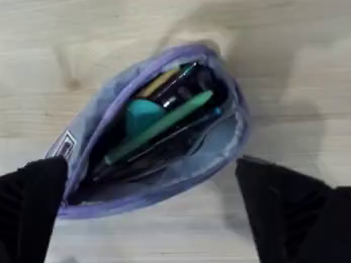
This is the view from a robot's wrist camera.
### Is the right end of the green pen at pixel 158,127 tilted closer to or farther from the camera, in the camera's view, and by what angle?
closer to the camera by 5 deg

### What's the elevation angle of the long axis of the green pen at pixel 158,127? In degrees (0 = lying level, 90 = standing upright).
6 deg

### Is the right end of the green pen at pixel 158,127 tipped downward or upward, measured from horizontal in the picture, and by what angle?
upward by 33 deg

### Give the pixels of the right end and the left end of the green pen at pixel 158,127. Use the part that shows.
212,92 and 104,162

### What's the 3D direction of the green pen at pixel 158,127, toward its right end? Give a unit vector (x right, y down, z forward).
[0.84, -0.54, -0.05]

